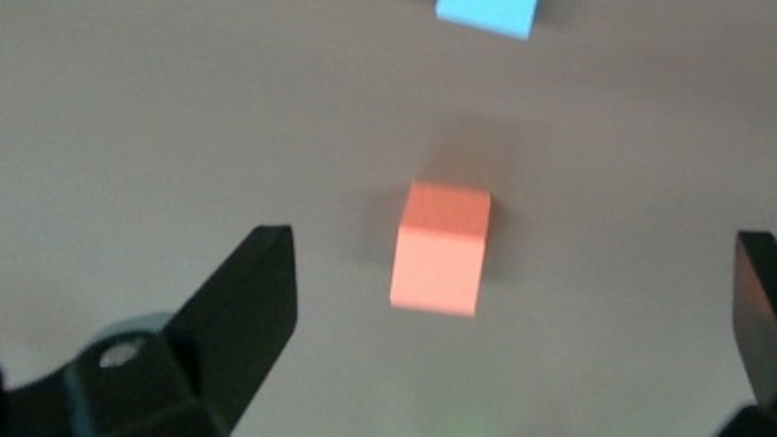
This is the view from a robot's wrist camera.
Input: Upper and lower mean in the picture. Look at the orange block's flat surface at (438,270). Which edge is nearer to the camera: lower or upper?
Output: The upper edge
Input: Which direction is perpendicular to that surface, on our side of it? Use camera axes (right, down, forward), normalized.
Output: (-0.16, 0.53, -0.83)
